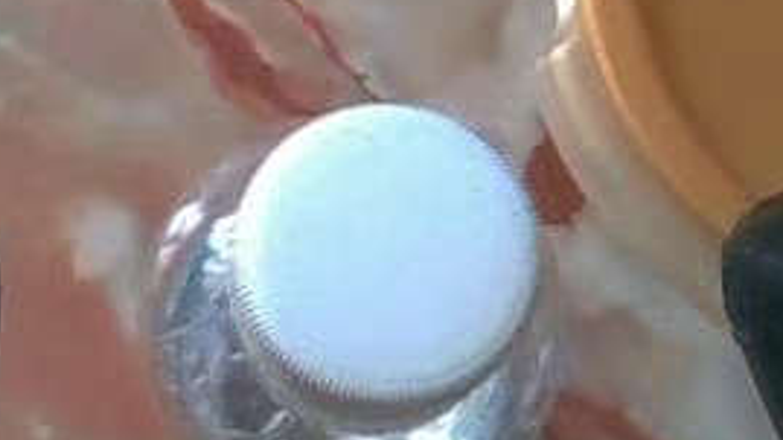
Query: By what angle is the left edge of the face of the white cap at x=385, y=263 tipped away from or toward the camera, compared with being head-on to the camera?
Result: toward by 3°
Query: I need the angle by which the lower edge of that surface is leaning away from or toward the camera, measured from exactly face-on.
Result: toward by 14°
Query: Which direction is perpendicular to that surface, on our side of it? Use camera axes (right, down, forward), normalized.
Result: (0.05, -0.28, -0.96)
